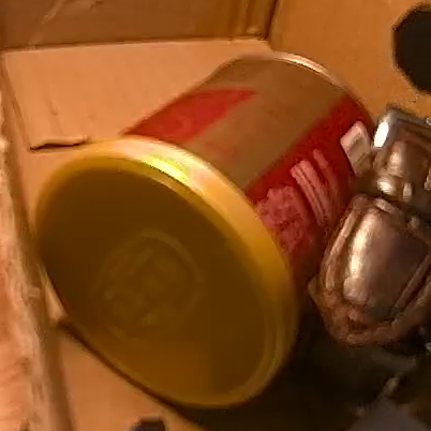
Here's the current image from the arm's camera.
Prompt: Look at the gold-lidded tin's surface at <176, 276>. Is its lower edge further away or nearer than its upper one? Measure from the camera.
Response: further away

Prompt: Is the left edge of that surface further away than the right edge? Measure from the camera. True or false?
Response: true

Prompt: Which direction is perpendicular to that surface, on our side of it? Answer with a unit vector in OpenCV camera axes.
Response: (-0.45, 0.47, -0.76)

